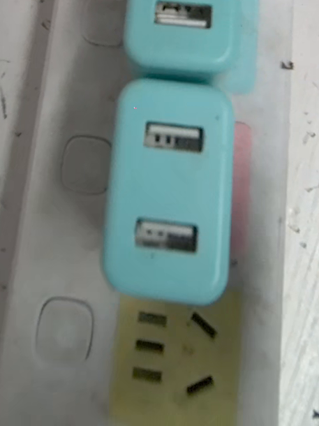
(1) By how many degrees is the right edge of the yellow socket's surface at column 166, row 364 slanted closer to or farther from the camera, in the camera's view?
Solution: 0 degrees
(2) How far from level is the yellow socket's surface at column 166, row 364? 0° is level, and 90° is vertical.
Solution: 0 degrees
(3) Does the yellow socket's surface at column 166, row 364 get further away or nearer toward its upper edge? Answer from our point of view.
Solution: Nearer
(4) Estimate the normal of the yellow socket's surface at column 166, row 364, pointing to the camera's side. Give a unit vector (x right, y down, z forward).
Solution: (0.00, 0.14, -0.99)
